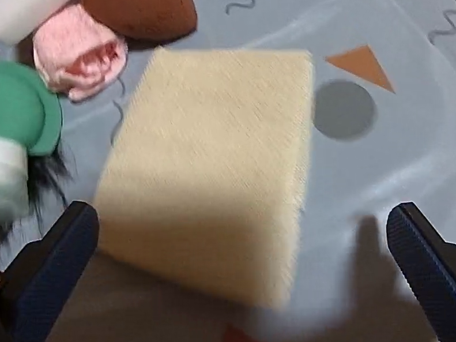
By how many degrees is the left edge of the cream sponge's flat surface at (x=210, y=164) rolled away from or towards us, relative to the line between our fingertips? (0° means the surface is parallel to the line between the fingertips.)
Away by 10°
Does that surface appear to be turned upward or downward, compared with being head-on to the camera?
Up
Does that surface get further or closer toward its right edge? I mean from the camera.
Closer
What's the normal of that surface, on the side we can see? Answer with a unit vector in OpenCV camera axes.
(-0.21, -0.28, -0.94)
